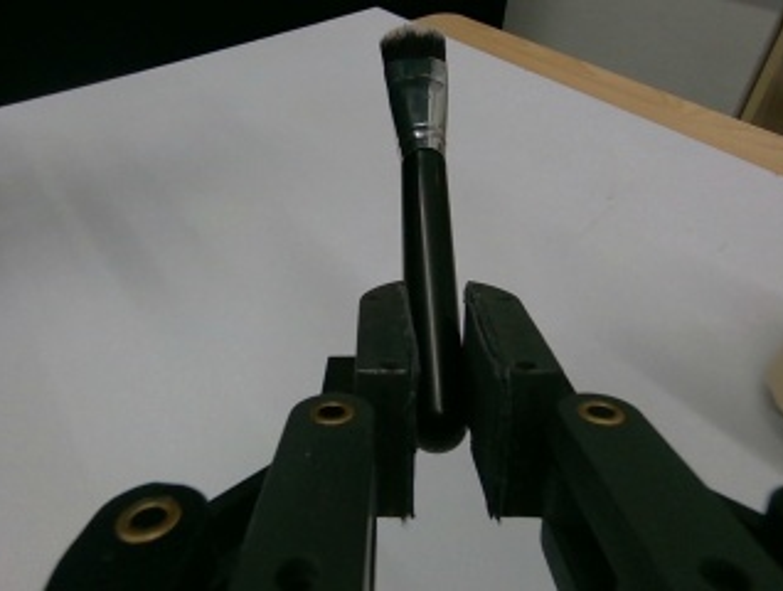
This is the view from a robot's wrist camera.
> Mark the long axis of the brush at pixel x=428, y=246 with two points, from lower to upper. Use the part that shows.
x=444, y=451 and x=410, y=27
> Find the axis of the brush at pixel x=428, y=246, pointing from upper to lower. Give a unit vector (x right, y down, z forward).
[0.03, 0.85, -0.52]
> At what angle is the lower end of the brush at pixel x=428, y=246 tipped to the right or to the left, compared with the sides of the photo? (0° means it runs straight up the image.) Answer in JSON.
{"direction": "right", "degrees": 4}
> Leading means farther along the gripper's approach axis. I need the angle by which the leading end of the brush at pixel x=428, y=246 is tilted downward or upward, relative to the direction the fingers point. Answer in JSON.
{"direction": "up", "degrees": 41}
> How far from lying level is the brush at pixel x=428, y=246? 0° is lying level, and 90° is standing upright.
14°.
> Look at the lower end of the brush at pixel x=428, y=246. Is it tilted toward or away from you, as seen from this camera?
Toward.
